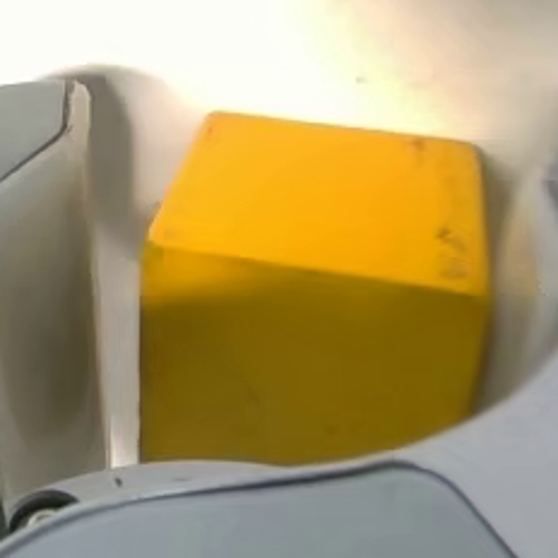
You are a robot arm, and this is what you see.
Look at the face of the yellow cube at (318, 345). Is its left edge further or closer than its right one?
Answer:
Further.
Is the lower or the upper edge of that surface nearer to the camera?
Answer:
Upper.
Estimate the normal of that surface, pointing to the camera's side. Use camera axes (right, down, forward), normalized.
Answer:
(-0.16, 0.45, -0.88)
